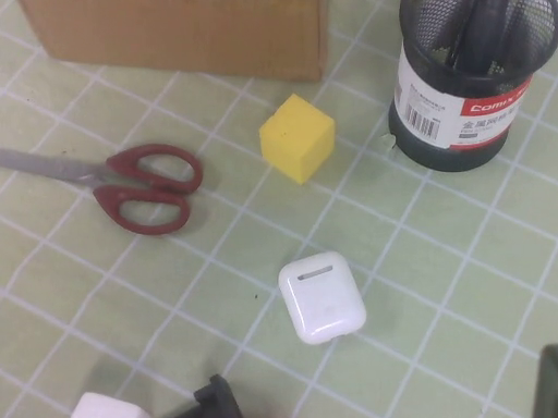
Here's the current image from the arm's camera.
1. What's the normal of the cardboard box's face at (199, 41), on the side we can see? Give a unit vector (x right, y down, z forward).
x=-0.14, y=0.88, z=-0.46
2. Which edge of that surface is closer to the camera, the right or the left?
the right edge
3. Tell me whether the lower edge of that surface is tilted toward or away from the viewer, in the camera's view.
away from the viewer
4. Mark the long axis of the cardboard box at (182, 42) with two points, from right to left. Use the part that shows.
(326, 50) and (23, 34)
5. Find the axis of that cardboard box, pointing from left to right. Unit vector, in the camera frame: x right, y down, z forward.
x=0.98, y=0.06, z=-0.18
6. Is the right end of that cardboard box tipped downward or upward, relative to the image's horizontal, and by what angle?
3 degrees downward
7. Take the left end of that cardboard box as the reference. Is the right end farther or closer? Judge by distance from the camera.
closer
